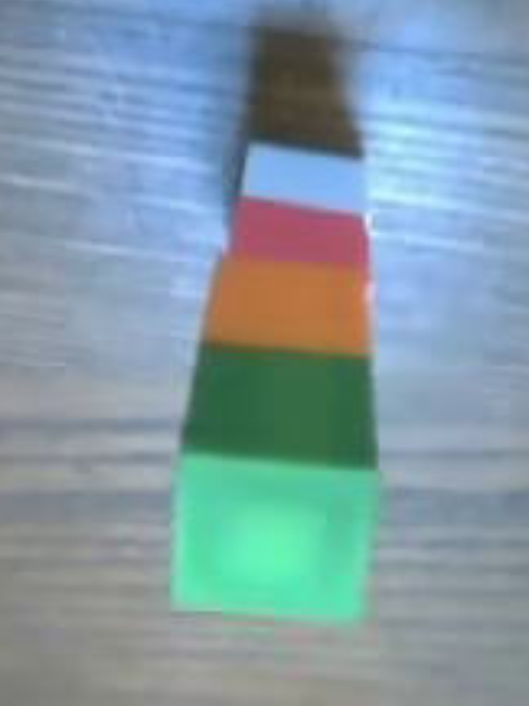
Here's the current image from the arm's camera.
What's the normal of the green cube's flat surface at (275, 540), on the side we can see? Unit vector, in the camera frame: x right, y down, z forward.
(-0.07, 0.48, -0.87)
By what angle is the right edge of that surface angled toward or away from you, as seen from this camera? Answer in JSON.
{"direction": "toward", "degrees": 4}
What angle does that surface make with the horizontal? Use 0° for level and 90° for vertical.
4 deg
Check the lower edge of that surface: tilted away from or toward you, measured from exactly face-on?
away
